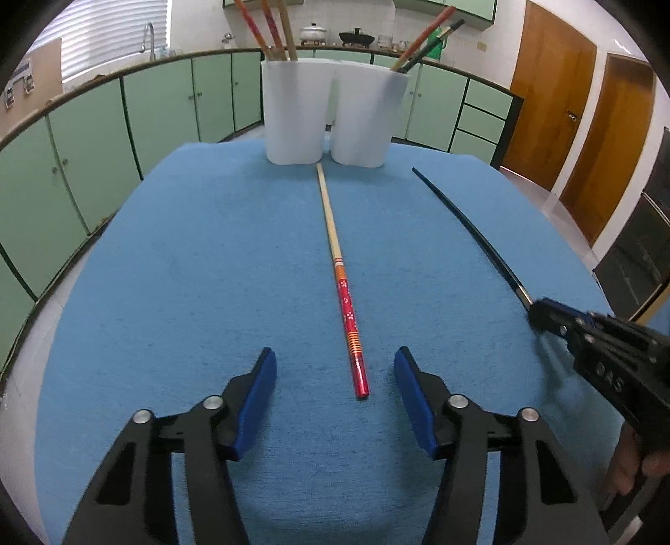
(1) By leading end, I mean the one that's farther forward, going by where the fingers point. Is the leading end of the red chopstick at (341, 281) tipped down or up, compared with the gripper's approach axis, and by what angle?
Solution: up by 36 deg
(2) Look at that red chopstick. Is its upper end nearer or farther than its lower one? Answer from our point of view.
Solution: farther
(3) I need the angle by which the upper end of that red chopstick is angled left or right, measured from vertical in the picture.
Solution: left by 11 deg
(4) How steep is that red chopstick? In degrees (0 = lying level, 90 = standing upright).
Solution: 0 deg
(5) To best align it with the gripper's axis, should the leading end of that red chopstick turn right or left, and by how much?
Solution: turn it right by 9 deg
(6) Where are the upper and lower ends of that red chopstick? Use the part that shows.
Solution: (317, 163) and (364, 399)
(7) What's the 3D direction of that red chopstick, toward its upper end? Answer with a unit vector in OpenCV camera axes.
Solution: [-0.13, -0.74, 0.66]
